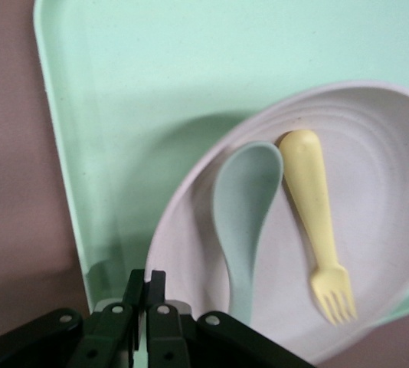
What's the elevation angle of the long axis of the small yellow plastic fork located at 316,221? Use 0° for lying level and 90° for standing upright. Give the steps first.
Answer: Ends: upper 294,131; lower 340,323
Axis, lower to upper (right, down, forward): (-0.33, -0.86, -0.40)
Up: (0.40, 0.16, -0.90)
Result: 5 degrees
